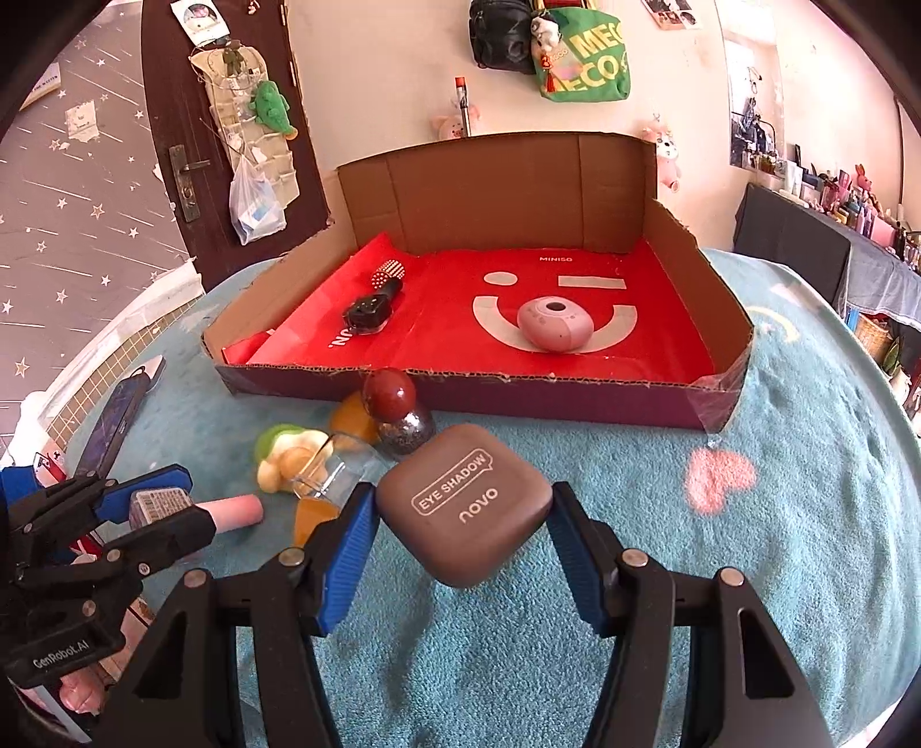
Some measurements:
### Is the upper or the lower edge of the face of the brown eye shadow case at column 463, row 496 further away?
the upper edge

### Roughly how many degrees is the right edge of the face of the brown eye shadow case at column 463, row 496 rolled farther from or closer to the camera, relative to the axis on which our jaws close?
3 deg closer to the camera

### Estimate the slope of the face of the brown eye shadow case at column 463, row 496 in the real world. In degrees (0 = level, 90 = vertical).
7 deg

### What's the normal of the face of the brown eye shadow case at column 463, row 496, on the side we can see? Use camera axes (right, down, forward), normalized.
(-0.05, -0.71, -0.70)

